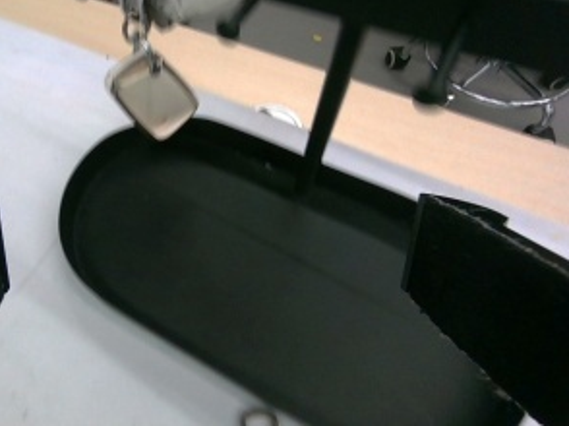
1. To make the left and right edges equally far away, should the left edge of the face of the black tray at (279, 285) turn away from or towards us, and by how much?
Turn it away from us by 8 degrees.
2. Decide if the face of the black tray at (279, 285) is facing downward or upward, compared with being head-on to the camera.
Upward.
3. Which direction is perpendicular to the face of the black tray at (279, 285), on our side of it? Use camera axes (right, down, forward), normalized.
[0.14, -0.43, -0.89]
